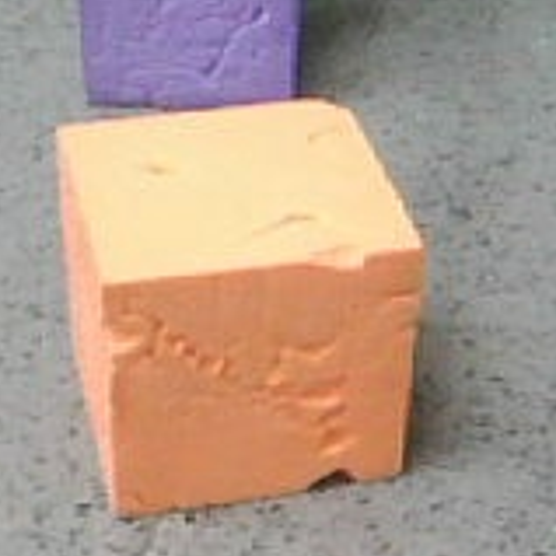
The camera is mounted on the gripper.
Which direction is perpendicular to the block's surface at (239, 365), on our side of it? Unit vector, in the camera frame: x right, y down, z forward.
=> (0.25, 0.56, -0.79)
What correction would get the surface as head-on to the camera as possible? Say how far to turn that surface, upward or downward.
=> Turn it 38° up.
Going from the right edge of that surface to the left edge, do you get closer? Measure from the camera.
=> Yes.
